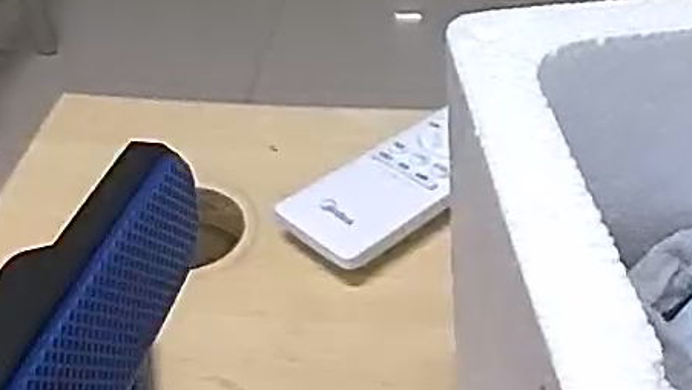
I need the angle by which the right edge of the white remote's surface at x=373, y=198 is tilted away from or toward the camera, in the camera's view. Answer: Toward by 4 degrees
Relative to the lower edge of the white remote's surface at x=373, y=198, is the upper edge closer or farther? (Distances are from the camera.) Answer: Farther
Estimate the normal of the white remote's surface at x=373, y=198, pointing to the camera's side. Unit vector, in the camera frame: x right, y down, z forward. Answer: (-0.06, -0.75, -0.65)
